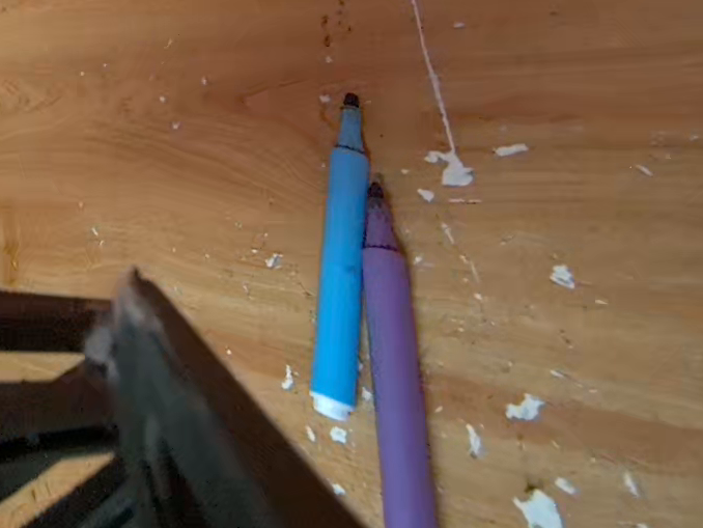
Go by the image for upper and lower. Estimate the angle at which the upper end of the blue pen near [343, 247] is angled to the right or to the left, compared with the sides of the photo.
to the right by 4°
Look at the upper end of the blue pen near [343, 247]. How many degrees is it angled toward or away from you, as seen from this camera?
away from me by 8°
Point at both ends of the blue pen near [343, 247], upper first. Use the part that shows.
[354, 94] and [331, 418]
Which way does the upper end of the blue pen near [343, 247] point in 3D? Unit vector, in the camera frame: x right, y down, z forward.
(0.17, -0.98, 0.13)
